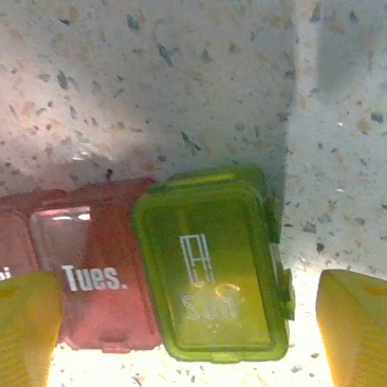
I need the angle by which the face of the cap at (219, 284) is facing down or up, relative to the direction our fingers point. 14 degrees up
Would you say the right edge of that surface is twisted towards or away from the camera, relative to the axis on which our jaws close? towards
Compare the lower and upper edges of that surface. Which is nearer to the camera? upper
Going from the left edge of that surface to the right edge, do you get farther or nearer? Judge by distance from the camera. nearer
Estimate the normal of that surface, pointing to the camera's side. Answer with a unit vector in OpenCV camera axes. x=-0.23, y=0.34, z=-0.91
